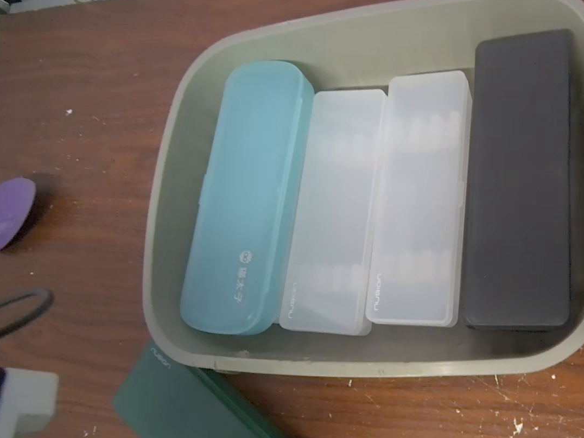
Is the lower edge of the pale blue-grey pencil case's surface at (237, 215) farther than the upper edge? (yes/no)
No
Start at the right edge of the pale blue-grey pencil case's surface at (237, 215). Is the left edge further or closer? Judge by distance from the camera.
Further
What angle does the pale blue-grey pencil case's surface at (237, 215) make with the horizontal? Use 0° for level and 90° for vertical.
3°
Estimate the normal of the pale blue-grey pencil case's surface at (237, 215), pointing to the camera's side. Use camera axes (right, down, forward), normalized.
(-0.56, -0.33, -0.76)
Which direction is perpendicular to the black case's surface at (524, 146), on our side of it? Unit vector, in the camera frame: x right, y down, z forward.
(-0.63, -0.28, -0.72)
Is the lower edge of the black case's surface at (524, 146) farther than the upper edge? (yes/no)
No
